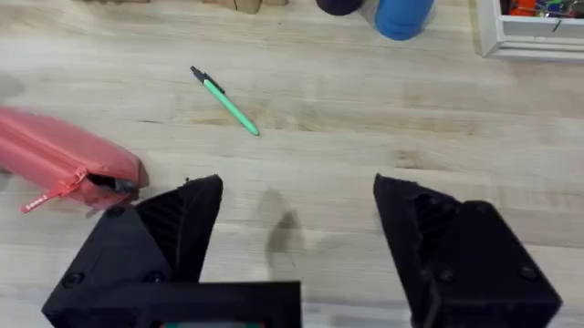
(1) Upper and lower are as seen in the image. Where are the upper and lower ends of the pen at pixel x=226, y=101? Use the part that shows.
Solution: x=192, y=65 and x=257, y=135
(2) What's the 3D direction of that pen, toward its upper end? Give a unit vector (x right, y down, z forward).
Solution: (-0.67, -0.71, 0.21)
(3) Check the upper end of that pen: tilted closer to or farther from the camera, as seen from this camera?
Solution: Farther
